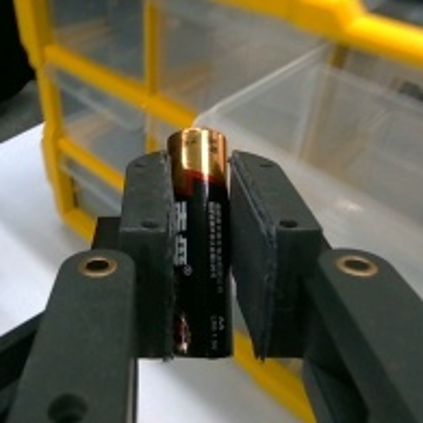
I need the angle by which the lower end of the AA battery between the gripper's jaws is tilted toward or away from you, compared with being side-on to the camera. 13° toward
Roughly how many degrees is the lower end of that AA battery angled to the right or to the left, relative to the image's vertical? 1° right
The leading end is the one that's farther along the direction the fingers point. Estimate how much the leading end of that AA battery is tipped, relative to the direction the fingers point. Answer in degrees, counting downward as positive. -50
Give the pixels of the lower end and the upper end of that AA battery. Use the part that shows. (206,356) and (202,128)
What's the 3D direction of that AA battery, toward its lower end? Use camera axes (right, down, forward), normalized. (0.02, 0.96, -0.27)
